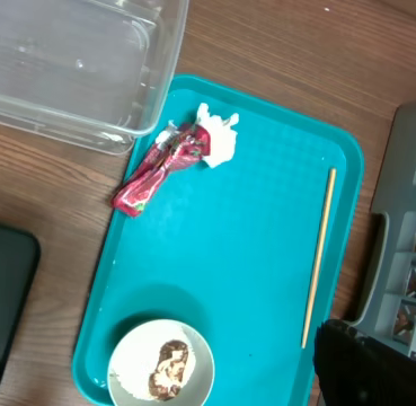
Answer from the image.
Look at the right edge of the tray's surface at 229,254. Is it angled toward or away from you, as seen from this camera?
Away
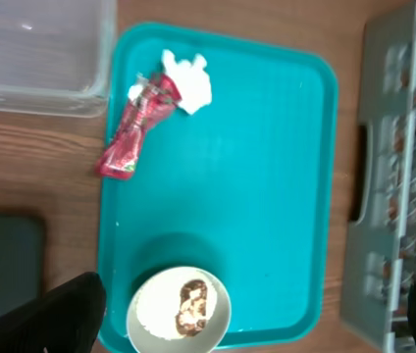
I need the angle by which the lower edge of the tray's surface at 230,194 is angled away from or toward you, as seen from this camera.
Away by 5°
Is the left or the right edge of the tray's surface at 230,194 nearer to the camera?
Left
